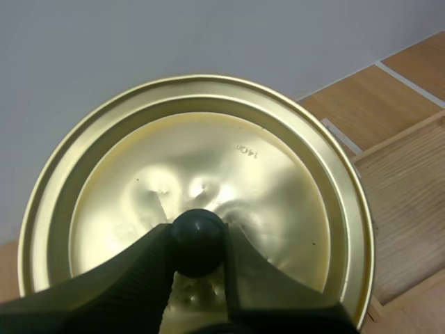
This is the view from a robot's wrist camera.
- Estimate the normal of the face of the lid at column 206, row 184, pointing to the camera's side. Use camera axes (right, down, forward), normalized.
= x=-0.03, y=-0.14, z=-0.99
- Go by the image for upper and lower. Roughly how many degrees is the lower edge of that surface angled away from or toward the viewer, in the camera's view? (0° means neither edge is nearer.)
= Toward by 4°
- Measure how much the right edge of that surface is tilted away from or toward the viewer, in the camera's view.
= Toward by 5°
